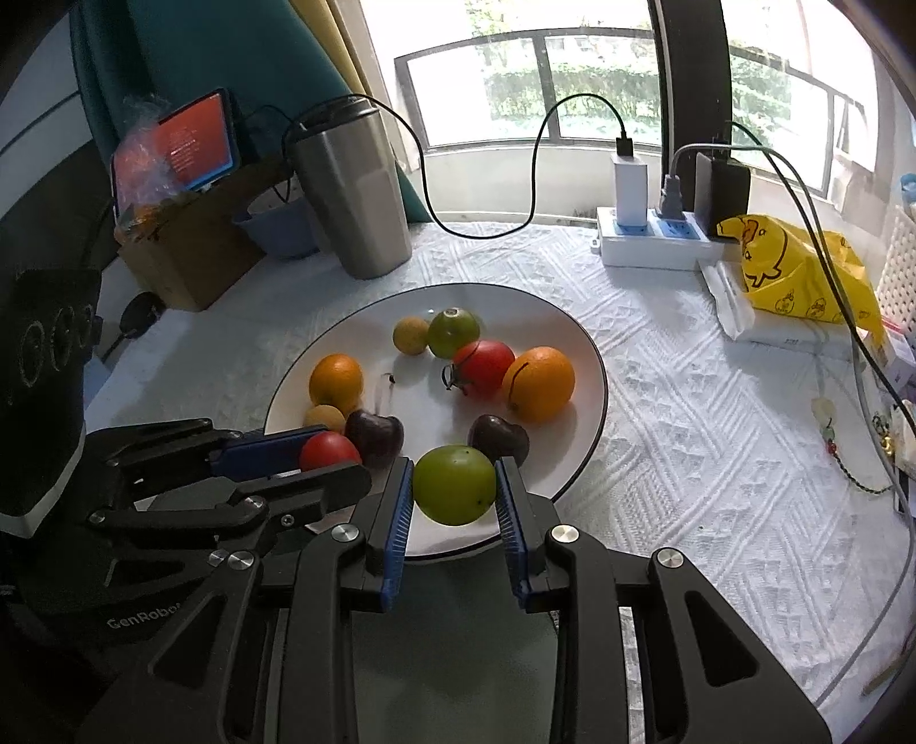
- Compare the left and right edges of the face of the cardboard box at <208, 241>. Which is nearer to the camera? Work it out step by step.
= Normal (right, down, forward): x=0.91, y=0.18, z=-0.36
Result: left
